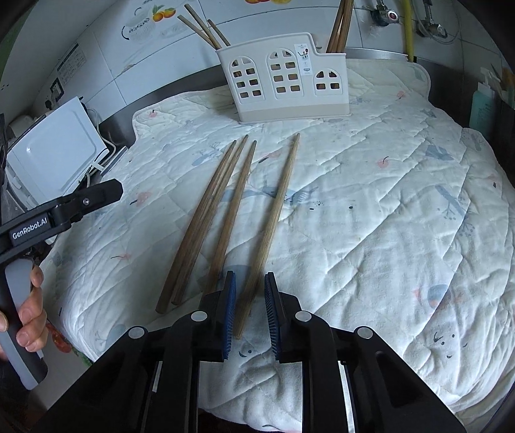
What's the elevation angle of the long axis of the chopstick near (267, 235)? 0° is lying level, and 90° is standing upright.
0 degrees
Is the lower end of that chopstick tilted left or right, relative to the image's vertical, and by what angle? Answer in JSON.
{"direction": "left", "degrees": 18}
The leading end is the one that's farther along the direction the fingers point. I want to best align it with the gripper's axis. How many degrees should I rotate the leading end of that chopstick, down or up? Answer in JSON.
{"turn": "down", "degrees": 40}
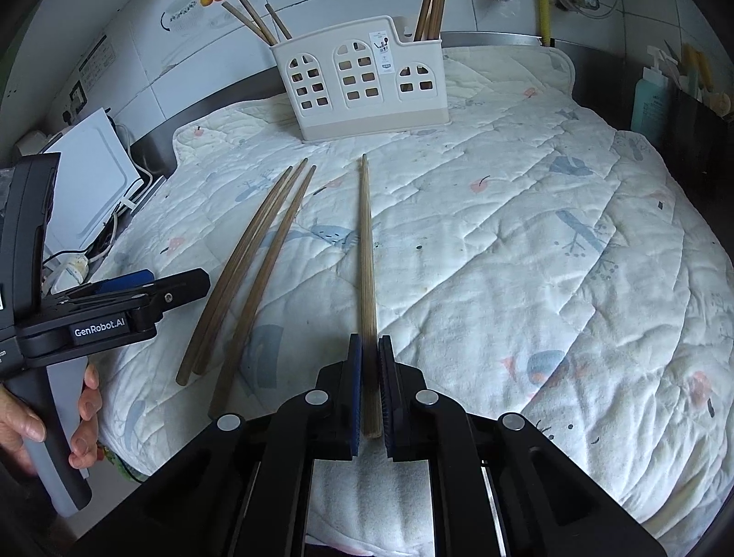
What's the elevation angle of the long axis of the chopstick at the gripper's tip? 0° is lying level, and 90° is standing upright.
1 degree
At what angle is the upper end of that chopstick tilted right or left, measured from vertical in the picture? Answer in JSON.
{"direction": "left", "degrees": 2}
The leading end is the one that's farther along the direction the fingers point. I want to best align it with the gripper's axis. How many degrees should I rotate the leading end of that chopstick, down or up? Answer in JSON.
{"turn": "down", "degrees": 32}
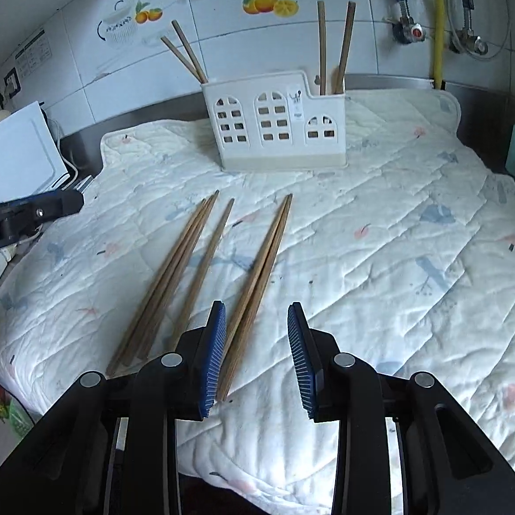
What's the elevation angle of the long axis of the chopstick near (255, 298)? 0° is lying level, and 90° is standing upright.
0 degrees
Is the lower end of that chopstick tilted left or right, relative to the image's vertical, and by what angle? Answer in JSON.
{"direction": "left", "degrees": 20}
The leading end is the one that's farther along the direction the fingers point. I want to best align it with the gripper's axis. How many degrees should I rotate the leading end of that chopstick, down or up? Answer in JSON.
{"turn": "down", "degrees": 29}
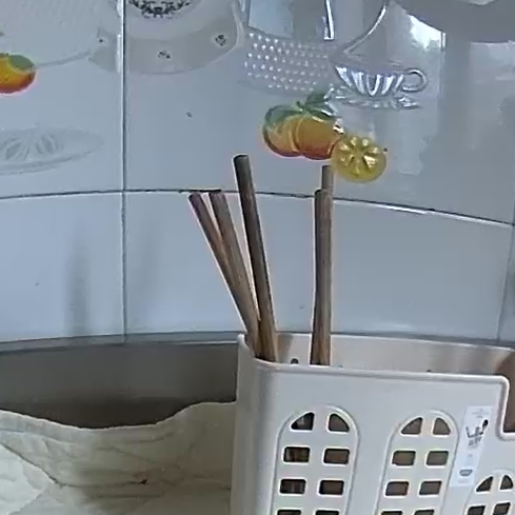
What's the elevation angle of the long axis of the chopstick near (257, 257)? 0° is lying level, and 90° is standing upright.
78 degrees
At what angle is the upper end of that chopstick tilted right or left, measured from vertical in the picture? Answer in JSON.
{"direction": "left", "degrees": 8}
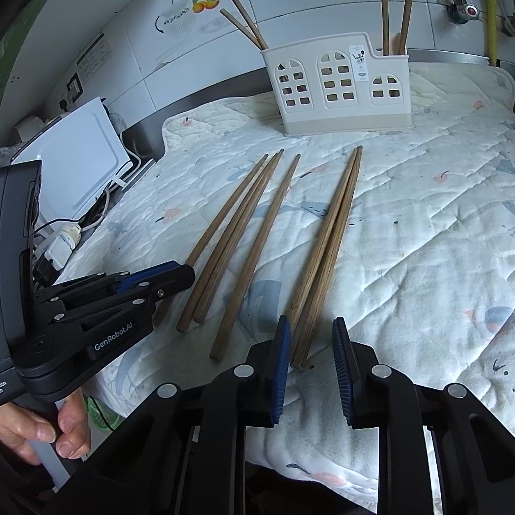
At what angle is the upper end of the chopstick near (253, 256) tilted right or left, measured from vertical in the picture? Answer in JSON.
{"direction": "right", "degrees": 22}
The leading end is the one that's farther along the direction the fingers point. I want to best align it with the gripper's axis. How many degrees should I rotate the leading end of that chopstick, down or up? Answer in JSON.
{"turn": "down", "degrees": 34}
